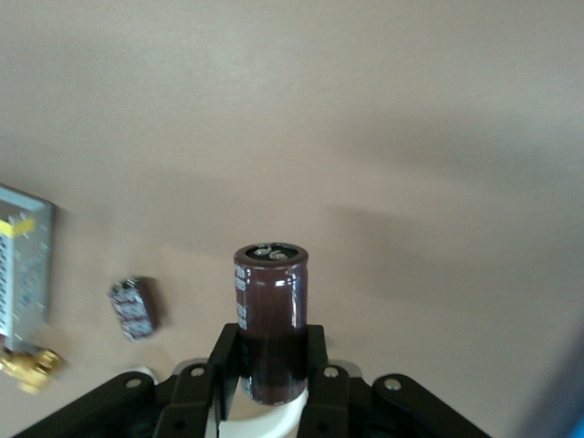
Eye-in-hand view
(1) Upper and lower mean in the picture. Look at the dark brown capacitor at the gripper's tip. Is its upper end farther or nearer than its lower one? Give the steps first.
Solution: Ends: upper x=269, y=243; lower x=279, y=404
Axis, lower to upper (right, down, forward): x=-0.05, y=-0.99, z=-0.15
Result: Nearer.
